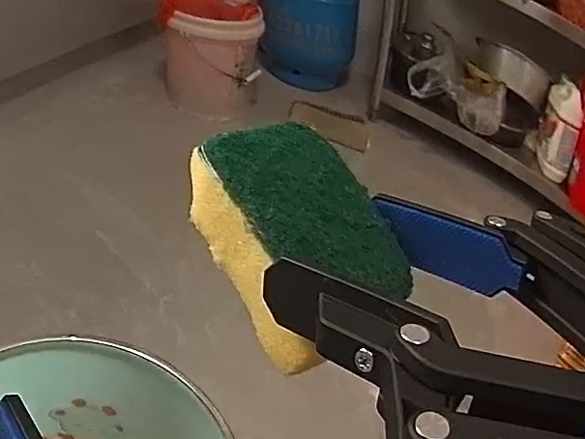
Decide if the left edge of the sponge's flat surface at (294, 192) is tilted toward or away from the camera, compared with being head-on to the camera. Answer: Toward
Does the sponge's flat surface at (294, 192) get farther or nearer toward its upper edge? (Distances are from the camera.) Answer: Farther
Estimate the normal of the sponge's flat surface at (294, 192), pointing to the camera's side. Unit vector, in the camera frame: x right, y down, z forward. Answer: [0.43, -0.64, -0.63]
